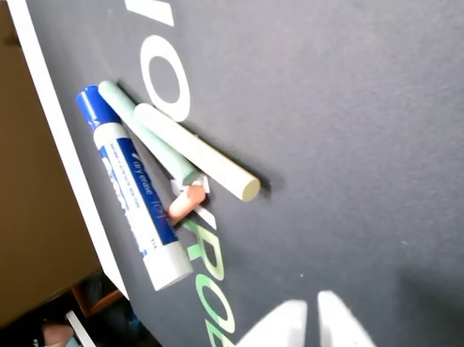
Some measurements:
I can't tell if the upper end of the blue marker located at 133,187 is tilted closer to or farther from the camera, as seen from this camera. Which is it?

farther from the camera

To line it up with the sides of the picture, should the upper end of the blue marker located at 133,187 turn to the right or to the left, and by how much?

turn it to the right by 24 deg

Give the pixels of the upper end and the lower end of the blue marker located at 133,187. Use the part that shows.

88,86 and 175,282

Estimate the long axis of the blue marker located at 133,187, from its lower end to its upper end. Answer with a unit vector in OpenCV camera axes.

(-0.45, -0.85, 0.29)

